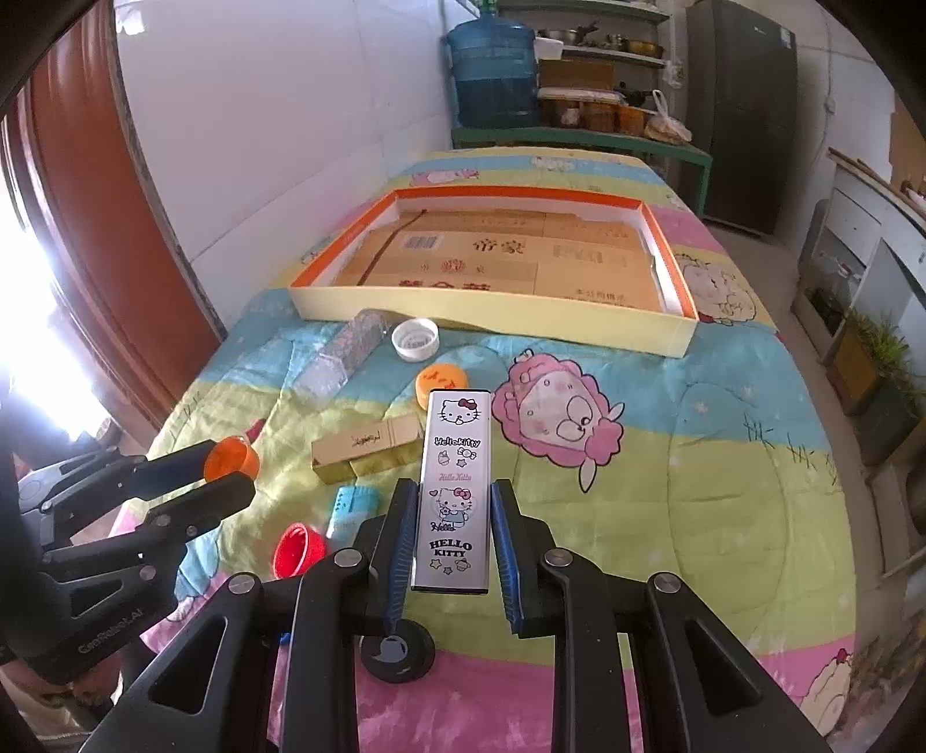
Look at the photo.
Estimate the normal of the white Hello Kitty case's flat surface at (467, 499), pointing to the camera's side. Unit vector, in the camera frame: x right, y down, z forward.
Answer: (-0.08, -0.60, -0.80)
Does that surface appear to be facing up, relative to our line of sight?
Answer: Yes.
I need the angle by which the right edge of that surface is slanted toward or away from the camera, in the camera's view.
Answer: 4° toward the camera.
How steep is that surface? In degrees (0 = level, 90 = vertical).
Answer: 6°.
